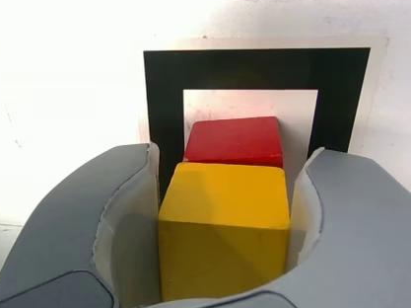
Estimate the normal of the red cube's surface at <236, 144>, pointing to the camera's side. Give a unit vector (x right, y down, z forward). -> x=-0.06, y=-0.89, z=-0.45
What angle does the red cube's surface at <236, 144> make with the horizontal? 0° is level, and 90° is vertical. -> 89°.
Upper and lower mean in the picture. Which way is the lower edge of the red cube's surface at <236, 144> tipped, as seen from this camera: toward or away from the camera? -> Toward the camera.
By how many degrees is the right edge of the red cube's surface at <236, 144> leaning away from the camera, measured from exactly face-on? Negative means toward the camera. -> -3
